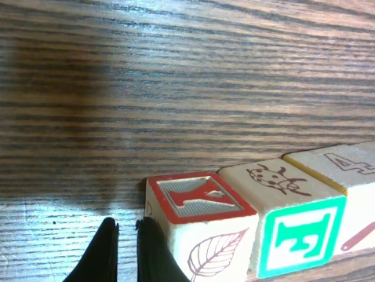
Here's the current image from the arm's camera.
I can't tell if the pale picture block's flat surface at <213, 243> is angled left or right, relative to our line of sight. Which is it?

Right

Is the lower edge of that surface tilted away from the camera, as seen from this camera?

Yes

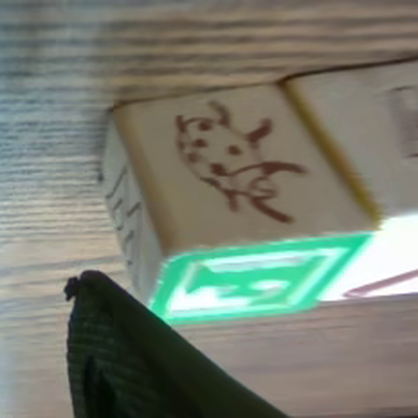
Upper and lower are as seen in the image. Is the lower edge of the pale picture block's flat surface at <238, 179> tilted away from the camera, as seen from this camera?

No

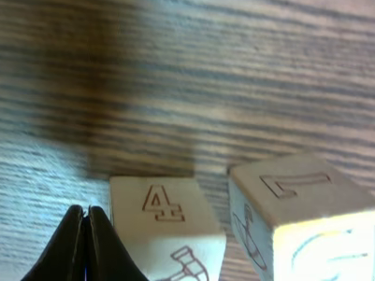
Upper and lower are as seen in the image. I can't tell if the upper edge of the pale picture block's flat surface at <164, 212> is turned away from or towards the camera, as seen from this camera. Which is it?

Away from the camera

